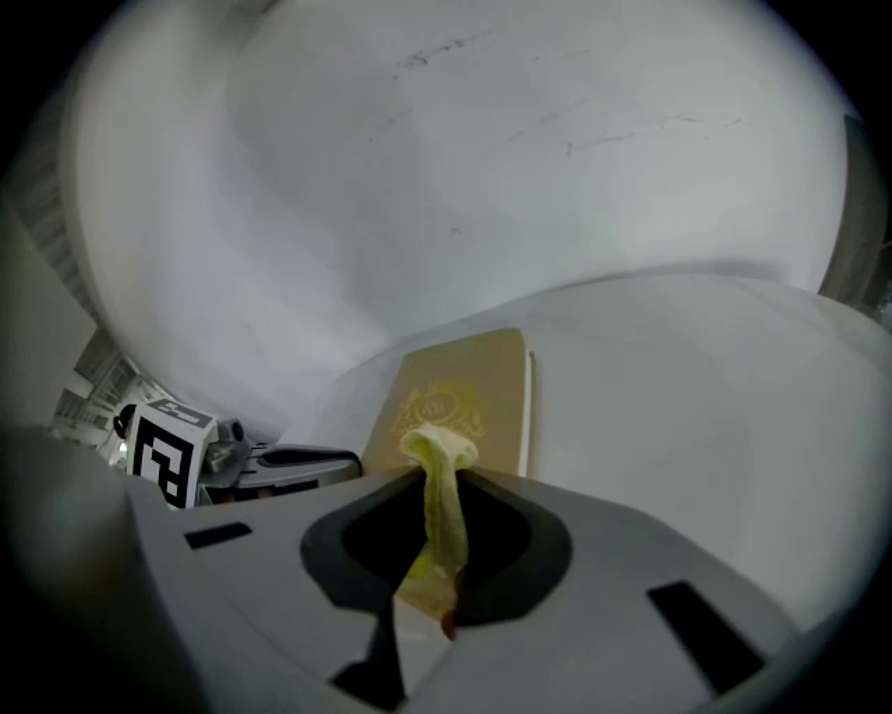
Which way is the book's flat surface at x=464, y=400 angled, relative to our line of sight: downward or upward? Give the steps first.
Normal (right, down, forward): (-0.51, -0.60, -0.61)
Result: up
